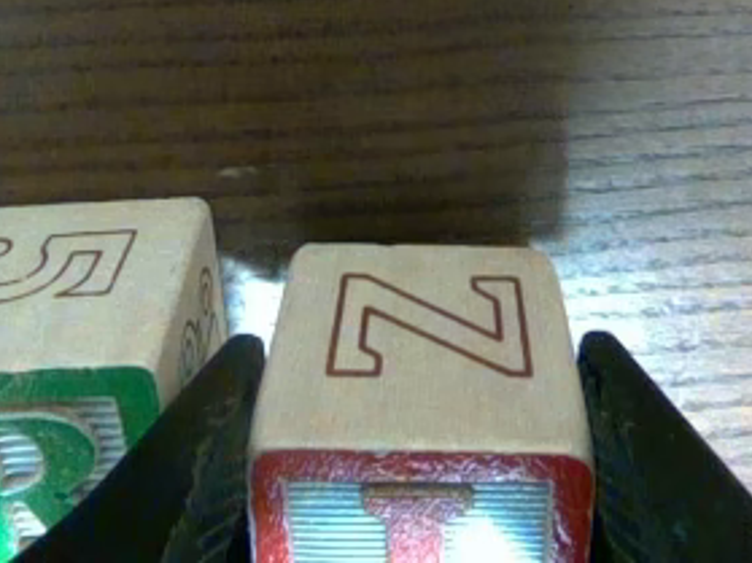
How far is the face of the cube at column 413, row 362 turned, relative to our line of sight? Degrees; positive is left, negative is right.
0
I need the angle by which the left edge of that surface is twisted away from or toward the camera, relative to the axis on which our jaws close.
Away from the camera by 1°.
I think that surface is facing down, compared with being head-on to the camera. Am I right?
Nope.
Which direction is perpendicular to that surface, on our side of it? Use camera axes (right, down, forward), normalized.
x=-0.02, y=-0.81, z=-0.59
